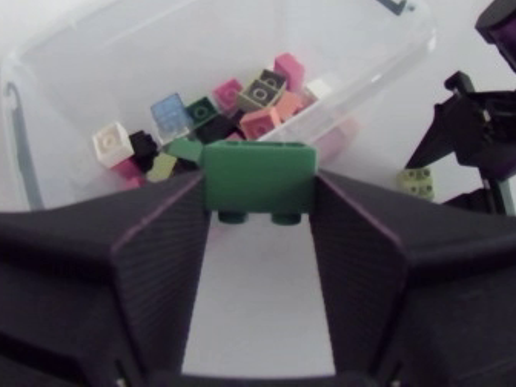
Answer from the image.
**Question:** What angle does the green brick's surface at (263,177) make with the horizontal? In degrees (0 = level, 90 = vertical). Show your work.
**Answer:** Normal (right, down, forward): (0.00, 0.31, -0.95)
Up: (-0.08, -0.32, -0.94)
Result: 37 degrees.

